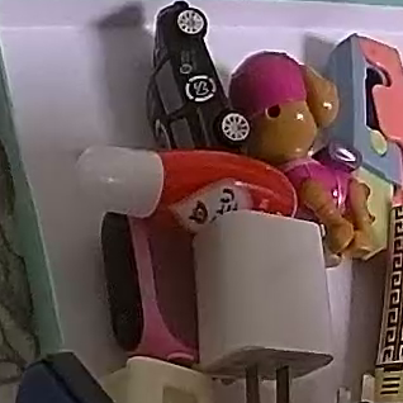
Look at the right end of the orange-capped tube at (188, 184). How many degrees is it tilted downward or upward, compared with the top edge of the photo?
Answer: Downward by 1 degree.
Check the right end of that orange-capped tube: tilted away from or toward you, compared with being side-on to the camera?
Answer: Away from me.
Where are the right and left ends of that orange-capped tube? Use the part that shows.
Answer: (298, 186) and (76, 182)
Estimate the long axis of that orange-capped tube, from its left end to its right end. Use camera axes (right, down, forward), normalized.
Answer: x=0.90, y=0.02, z=0.44
